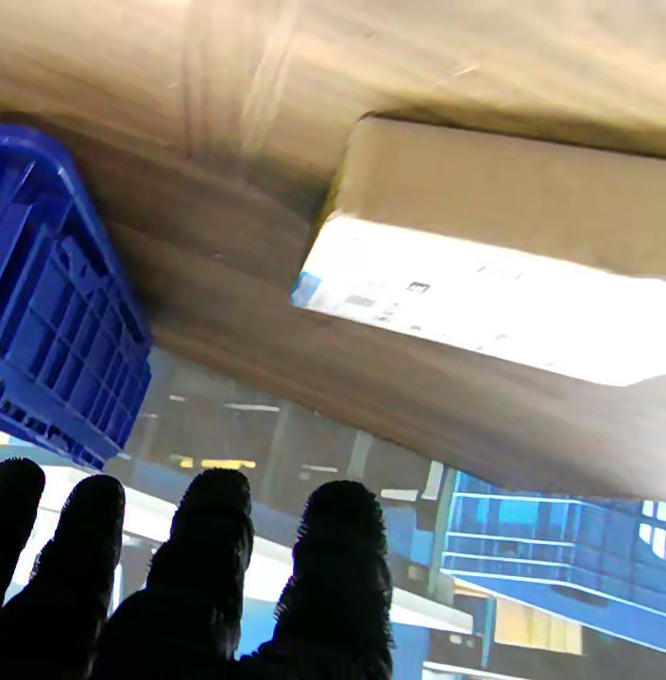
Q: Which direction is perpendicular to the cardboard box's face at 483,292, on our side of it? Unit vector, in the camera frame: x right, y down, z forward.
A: x=-0.20, y=0.89, z=-0.42
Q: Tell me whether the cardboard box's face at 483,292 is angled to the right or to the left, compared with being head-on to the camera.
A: left
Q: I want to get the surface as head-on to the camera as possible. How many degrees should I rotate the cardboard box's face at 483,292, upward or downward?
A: turn it up by 59°
